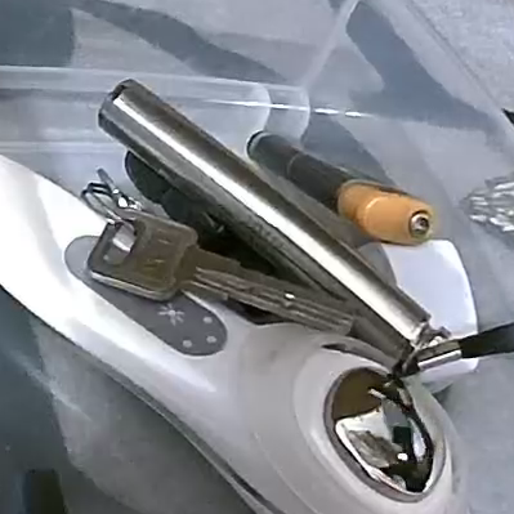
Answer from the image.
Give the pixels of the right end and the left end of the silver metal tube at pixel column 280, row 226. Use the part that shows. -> column 444, row 364 and column 106, row 97
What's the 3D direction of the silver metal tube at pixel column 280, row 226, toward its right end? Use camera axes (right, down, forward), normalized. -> [0.77, 0.61, -0.19]
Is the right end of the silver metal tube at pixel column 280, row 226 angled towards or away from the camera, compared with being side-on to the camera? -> towards
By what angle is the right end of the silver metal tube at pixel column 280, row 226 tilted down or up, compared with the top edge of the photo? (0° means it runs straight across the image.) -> 38° down
